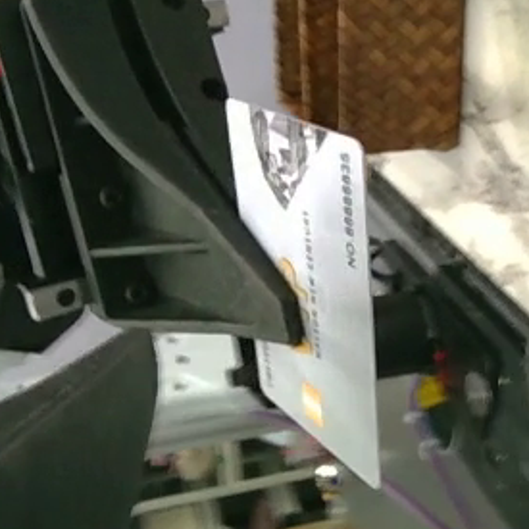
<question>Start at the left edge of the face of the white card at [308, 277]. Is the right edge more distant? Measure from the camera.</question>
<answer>no</answer>
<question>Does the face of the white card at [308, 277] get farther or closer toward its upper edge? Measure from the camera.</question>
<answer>closer</answer>
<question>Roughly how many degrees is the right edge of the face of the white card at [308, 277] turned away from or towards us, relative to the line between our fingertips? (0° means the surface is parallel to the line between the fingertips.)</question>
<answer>towards by 52 degrees</answer>
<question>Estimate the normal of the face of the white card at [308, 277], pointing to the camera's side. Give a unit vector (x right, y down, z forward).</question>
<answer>[-0.86, 0.29, -0.43]</answer>
